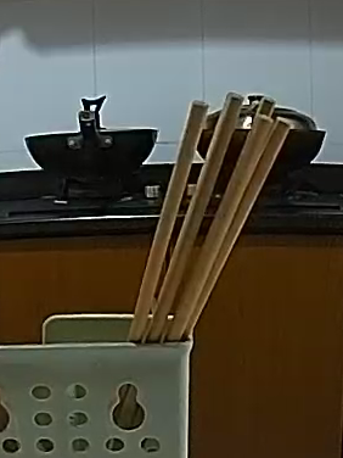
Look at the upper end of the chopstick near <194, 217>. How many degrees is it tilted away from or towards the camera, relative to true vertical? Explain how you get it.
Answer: Ends: upper <237, 93>; lower <152, 342>
Axis, lower to upper (right, down, forward): (0.28, -0.87, -0.40)
Up: (-0.01, -1.00, -0.08)
Result: towards by 20 deg
